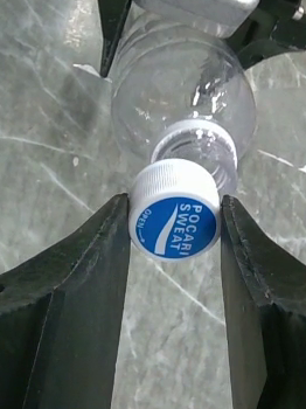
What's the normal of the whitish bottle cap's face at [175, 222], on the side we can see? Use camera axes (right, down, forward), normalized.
(0.02, 0.52, -0.86)
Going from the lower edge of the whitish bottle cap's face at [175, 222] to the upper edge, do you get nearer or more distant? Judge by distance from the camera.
nearer
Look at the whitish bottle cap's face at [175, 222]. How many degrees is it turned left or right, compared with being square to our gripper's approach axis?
right by 6°
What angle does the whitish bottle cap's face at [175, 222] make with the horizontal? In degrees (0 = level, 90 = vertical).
32°
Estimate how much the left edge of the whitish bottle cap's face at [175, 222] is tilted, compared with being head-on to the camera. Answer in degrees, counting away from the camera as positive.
-4
